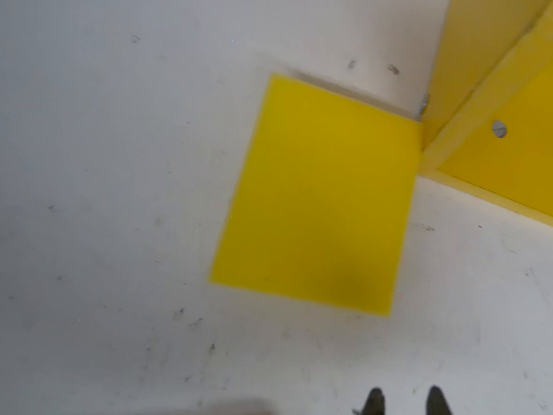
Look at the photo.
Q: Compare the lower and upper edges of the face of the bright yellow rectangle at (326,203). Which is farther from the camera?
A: upper
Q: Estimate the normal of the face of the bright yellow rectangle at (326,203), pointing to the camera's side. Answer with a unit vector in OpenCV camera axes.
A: (-0.04, -0.19, -0.98)
